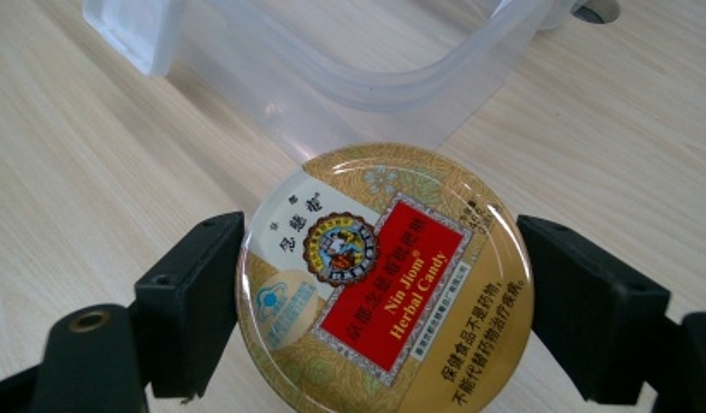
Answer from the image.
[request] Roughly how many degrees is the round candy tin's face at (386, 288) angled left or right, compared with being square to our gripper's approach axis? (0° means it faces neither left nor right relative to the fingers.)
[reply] 1° left
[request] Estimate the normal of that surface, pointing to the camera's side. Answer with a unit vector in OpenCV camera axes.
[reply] x=0.03, y=-0.22, z=-0.98
